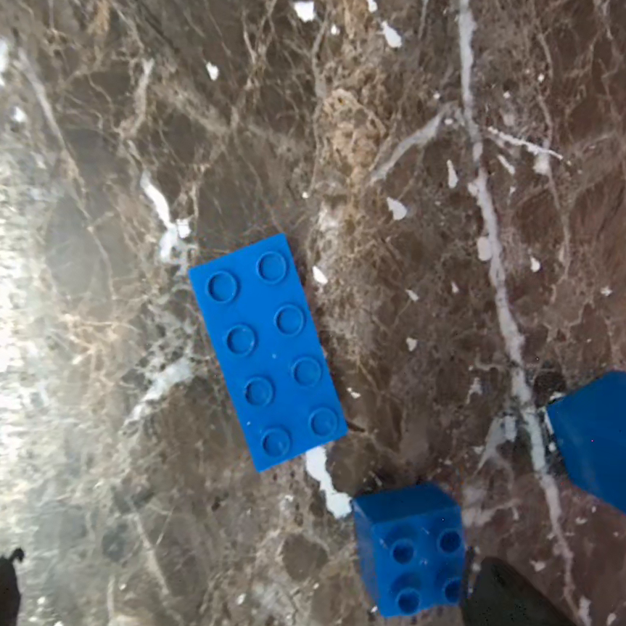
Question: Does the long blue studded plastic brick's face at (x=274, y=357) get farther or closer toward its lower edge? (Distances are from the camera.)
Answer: Farther.

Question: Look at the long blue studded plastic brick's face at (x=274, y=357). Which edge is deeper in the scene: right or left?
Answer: Right.

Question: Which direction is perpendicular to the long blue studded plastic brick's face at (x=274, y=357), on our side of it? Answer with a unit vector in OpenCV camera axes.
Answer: x=0.25, y=0.11, z=-0.96

